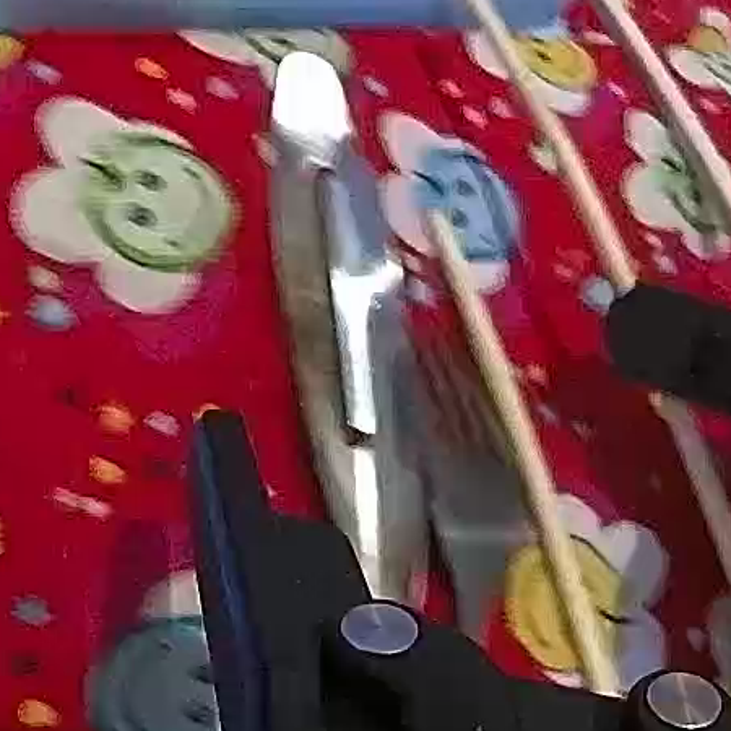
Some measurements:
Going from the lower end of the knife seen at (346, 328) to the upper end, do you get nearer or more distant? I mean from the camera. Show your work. Ends: upper (296, 52); lower (385, 605)
Axis, lower to upper (right, down, forward): (-0.16, -0.92, 0.37)
Result: more distant
